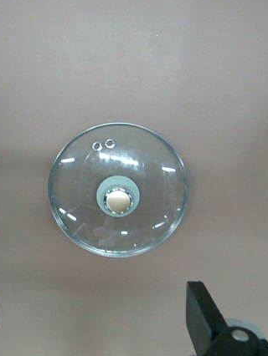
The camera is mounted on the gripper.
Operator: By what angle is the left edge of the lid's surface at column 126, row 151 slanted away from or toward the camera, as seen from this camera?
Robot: toward the camera by 3 degrees
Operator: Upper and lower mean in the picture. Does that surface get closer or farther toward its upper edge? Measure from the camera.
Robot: closer
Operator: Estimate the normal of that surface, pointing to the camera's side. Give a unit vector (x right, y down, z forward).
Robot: (0.07, 0.24, -0.97)
